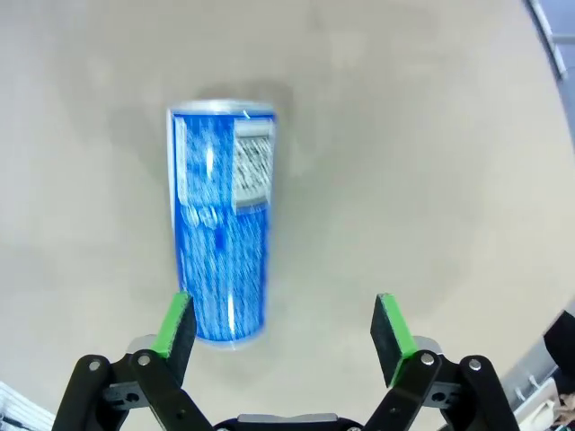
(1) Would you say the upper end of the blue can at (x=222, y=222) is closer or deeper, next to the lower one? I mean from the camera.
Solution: closer
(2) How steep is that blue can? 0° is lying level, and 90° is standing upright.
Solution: 1°
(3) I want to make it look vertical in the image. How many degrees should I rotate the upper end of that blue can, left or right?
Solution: turn it right by 3°
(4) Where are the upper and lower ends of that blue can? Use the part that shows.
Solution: (x=218, y=99) and (x=232, y=343)
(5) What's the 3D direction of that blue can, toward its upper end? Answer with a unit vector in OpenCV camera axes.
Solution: [0.02, -0.93, -0.37]
